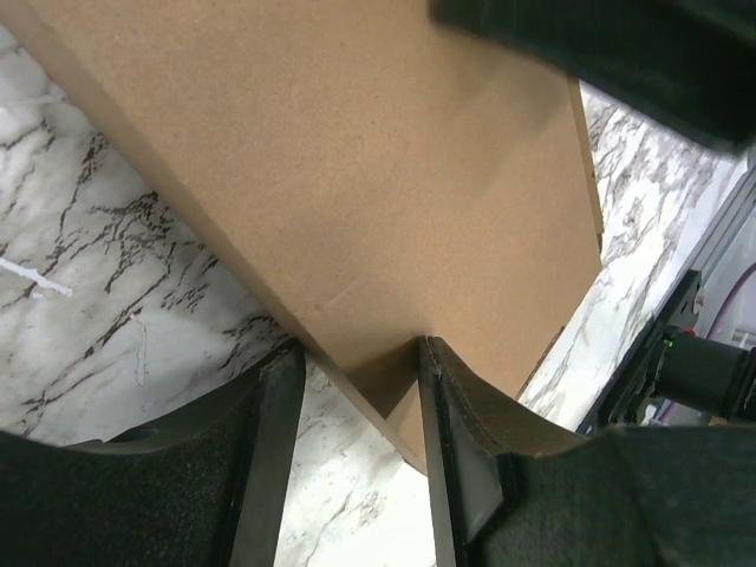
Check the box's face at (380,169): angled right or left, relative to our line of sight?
Right
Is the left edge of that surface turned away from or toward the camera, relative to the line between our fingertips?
Toward the camera
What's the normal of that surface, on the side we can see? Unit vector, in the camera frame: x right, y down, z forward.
x=0.65, y=0.24, z=-0.72
